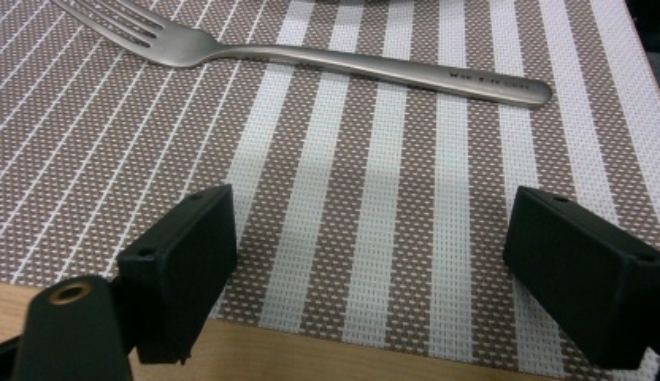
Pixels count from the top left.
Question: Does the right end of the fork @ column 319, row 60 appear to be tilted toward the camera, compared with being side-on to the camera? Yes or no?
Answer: yes

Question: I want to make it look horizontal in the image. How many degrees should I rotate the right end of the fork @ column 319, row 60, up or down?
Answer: turn it 8° up

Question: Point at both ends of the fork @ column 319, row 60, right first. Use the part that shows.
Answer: column 552, row 92 and column 57, row 26

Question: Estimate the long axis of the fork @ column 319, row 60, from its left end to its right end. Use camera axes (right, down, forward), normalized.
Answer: x=0.98, y=0.17, z=-0.12

